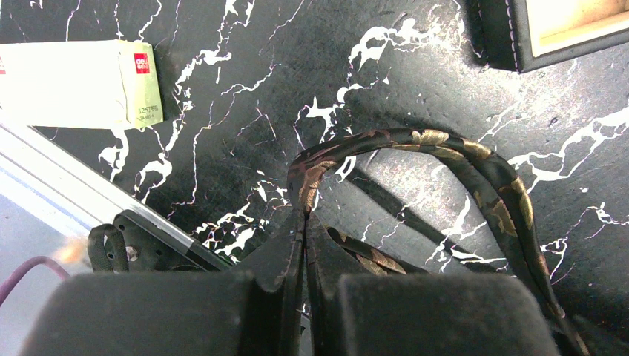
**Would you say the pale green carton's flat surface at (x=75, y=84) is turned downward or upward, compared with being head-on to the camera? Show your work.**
Normal (right, down, forward): x=-0.20, y=0.35, z=-0.91
Result: downward

